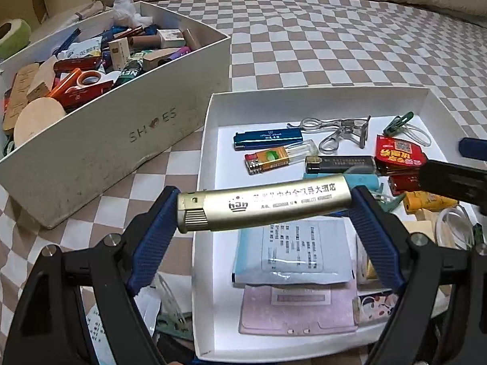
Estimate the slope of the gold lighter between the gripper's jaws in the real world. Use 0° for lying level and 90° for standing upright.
0°

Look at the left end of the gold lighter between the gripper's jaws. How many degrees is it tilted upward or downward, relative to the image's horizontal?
8° downward

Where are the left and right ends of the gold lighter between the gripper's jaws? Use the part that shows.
[176, 215] and [350, 189]

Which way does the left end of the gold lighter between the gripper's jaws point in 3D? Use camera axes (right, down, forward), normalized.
(-0.99, 0.13, -0.01)

